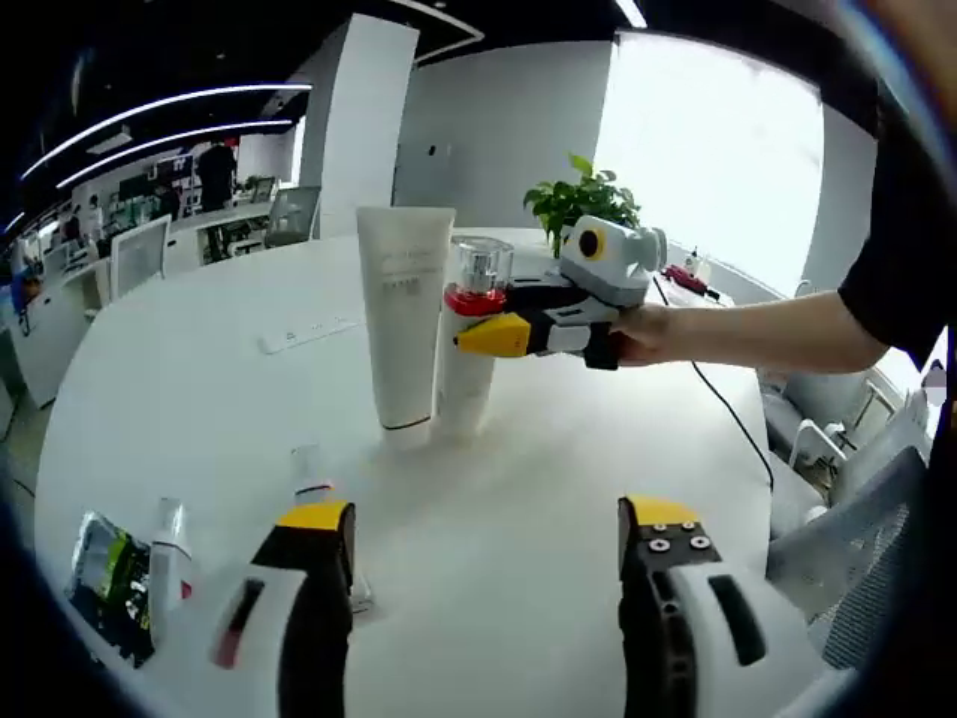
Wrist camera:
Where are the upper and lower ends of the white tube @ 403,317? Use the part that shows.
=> 407,207 and 406,428
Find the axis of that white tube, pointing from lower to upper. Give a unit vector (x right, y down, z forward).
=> [0.10, -0.86, -0.50]
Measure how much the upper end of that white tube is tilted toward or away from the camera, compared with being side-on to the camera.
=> toward the camera by 27 deg
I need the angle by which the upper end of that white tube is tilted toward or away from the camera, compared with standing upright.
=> away from the camera by 2 deg
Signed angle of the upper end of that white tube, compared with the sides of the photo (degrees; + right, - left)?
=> 0
